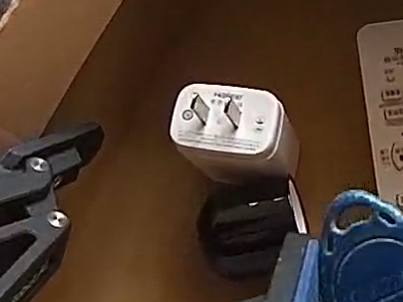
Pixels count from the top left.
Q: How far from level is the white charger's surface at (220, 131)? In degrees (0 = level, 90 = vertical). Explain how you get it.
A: Normal (right, down, forward): x=-0.30, y=-0.30, z=-0.90
Up: x=-0.30, y=-0.28, z=-0.91
Result: 2 degrees
